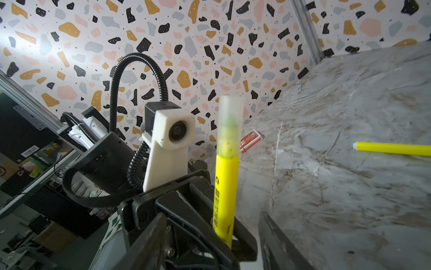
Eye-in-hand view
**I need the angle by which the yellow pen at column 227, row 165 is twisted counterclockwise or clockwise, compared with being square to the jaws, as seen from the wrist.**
CW by 3 deg

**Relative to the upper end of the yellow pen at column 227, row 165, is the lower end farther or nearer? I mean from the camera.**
Farther

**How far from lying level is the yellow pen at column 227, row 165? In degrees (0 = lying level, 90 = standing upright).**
49 deg

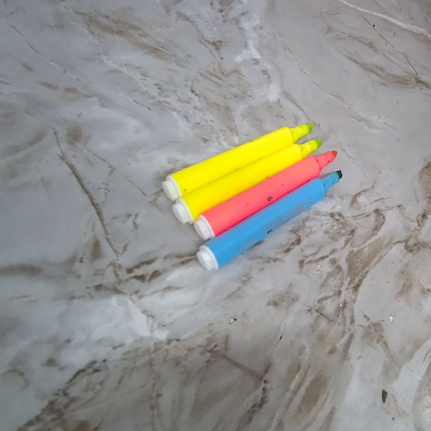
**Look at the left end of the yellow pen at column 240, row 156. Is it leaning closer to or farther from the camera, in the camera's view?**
Closer

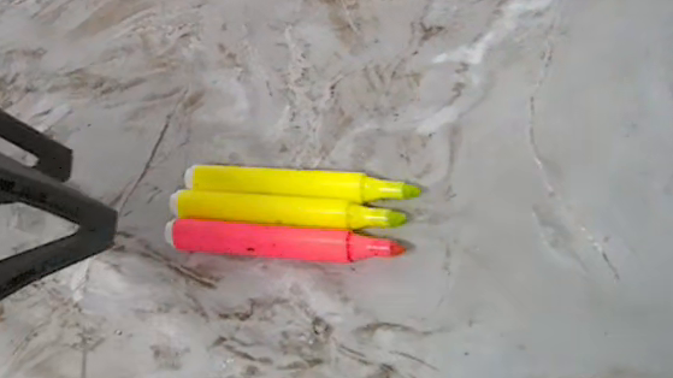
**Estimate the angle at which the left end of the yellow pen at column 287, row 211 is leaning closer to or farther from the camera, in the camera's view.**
Farther by 21 deg

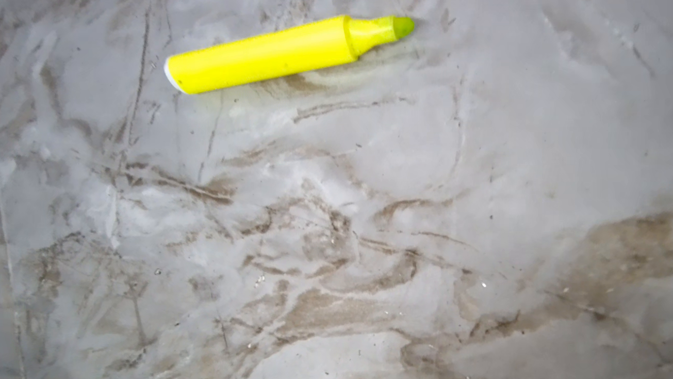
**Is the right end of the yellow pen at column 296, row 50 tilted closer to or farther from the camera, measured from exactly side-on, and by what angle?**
Closer by 32 deg

